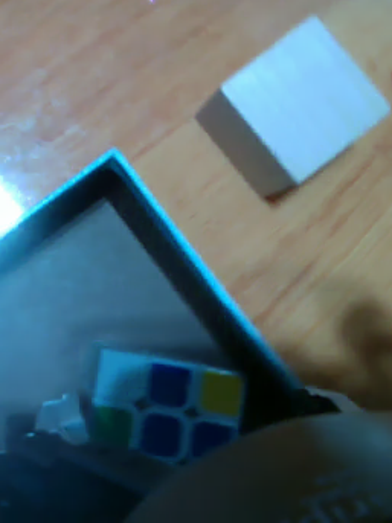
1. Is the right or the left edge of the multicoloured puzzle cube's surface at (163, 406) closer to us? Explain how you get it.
Normal (right, down, forward): (0.26, -0.02, -0.97)
Result: Left.
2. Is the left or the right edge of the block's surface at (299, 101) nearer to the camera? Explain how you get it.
Normal (right, down, forward): (0.21, -0.05, -0.98)
Result: Left.
